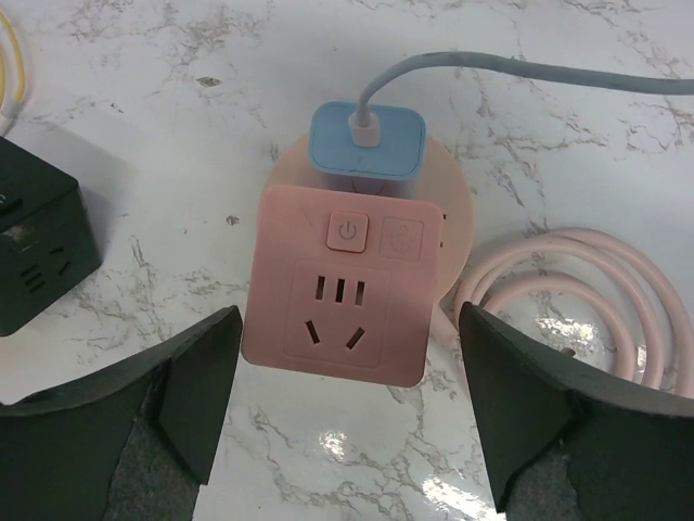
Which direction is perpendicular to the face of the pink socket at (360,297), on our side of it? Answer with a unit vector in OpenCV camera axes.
x=-0.08, y=-0.07, z=-0.99
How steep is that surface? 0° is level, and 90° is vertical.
1°
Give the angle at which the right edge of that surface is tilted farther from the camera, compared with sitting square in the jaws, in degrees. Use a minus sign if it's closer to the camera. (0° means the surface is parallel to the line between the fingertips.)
-3
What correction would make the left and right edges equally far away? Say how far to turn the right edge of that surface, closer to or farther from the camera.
Turn it farther from the camera by 3°
